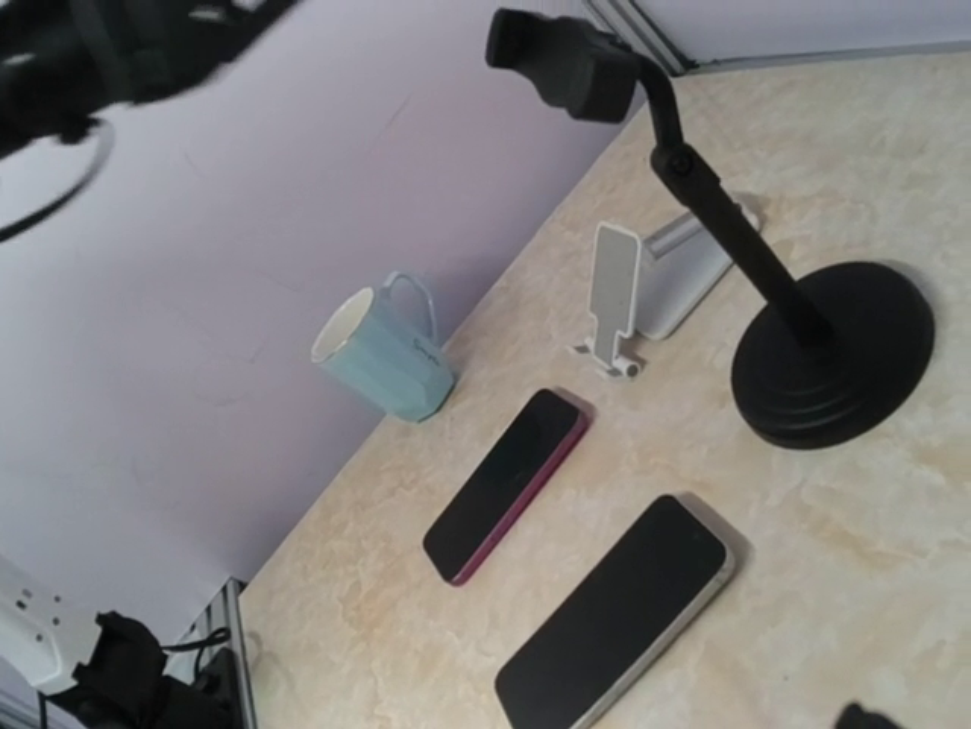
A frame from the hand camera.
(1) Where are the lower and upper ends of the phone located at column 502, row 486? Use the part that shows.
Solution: column 436, row 573 and column 567, row 399
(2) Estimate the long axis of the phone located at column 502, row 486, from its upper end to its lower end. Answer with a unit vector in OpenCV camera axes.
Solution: (-0.60, 0.79, -0.07)
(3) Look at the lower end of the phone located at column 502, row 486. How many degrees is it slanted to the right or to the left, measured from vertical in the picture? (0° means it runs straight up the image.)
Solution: 37° to the left
